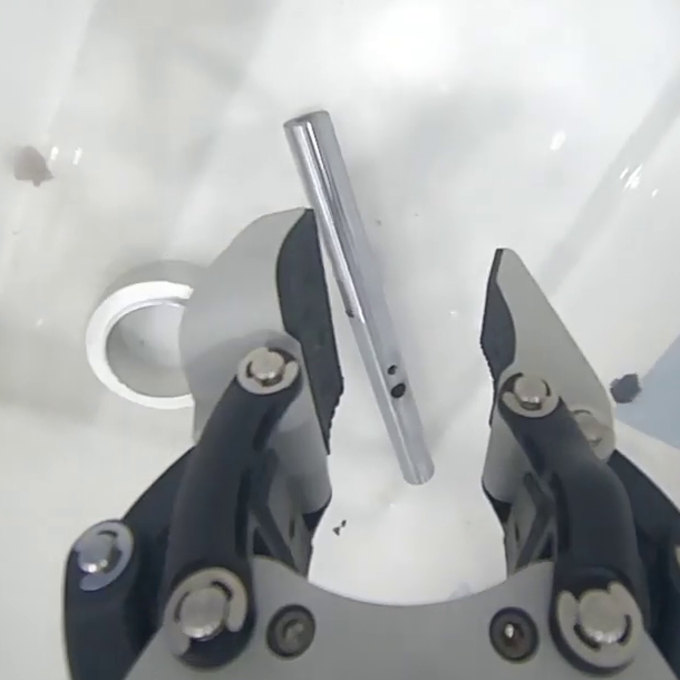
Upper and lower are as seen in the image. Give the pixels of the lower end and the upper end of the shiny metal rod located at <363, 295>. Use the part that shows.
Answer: <421, 483> and <307, 113>
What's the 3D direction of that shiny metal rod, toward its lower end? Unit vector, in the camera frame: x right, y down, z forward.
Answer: [0.28, 0.81, 0.51]
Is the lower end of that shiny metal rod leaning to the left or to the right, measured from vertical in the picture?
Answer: Right.
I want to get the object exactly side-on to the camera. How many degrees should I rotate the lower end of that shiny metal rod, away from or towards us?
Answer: Turn it 31° towards us.
